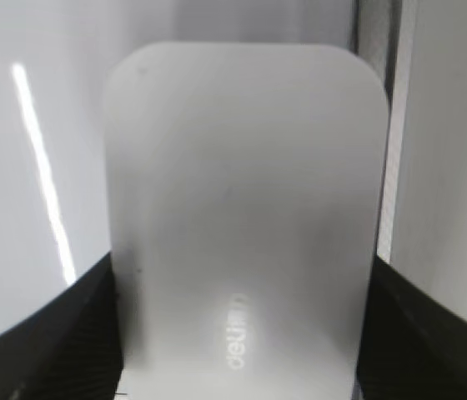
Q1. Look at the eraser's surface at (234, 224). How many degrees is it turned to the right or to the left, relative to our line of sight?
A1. 1 deg to the left.

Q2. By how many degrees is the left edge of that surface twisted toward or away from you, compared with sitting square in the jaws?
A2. 2 deg away from me.

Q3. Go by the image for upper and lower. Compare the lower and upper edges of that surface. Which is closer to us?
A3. The upper edge.

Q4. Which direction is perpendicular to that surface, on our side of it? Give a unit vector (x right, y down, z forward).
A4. [-0.02, 0.33, -0.94]

